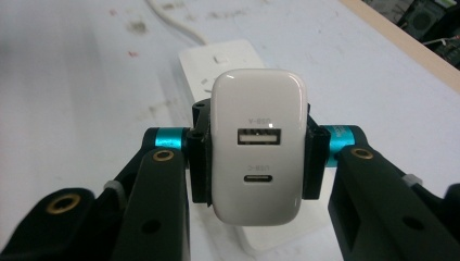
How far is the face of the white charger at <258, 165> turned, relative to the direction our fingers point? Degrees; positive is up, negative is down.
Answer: 3
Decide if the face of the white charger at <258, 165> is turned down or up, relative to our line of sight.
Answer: Down.
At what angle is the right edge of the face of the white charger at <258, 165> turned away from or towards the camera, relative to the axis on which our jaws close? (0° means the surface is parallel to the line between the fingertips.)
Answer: Towards by 1°.
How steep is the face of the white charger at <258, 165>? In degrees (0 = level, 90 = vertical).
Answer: 47°.
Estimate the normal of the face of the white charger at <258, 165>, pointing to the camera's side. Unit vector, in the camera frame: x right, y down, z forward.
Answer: (-0.01, 0.24, -0.97)
